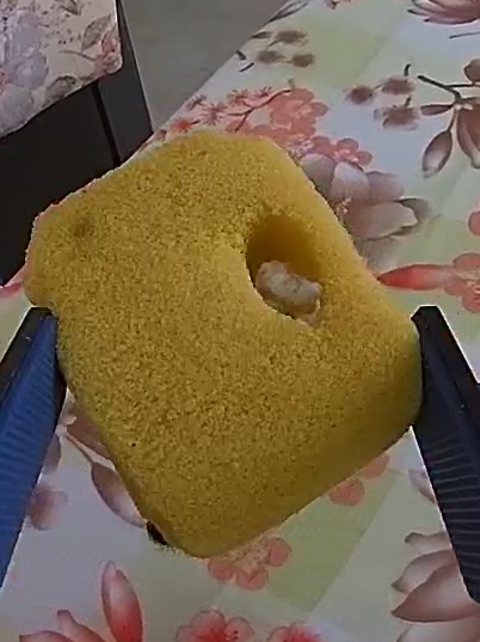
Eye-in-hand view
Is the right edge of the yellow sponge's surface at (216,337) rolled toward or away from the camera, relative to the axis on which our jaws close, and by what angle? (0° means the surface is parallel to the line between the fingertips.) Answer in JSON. {"direction": "toward", "degrees": 5}
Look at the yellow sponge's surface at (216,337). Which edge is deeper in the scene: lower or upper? The upper edge
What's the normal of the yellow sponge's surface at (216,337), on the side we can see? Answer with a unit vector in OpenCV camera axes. (-0.08, -0.40, -0.91)
